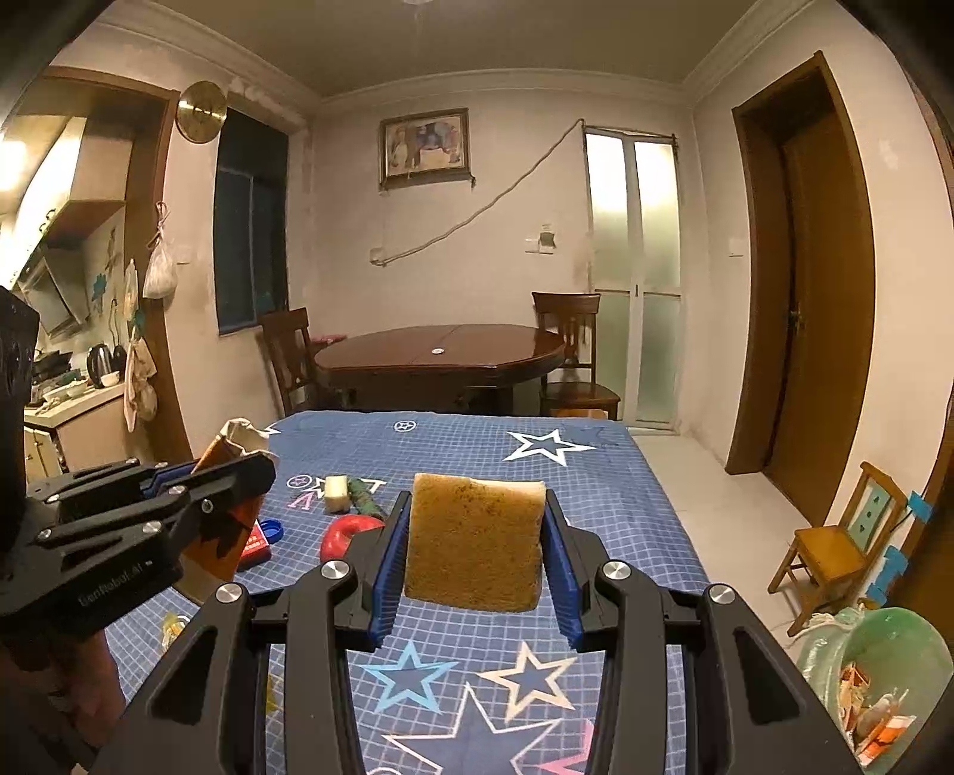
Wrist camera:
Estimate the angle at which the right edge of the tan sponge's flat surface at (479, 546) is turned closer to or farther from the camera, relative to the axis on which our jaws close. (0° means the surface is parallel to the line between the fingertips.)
closer by 2 degrees
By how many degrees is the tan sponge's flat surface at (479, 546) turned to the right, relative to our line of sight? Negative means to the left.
-1
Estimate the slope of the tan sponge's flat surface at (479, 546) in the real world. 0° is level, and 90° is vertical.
59 degrees
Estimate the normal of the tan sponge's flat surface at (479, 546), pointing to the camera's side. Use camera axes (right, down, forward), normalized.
[-0.03, -0.25, -0.97]
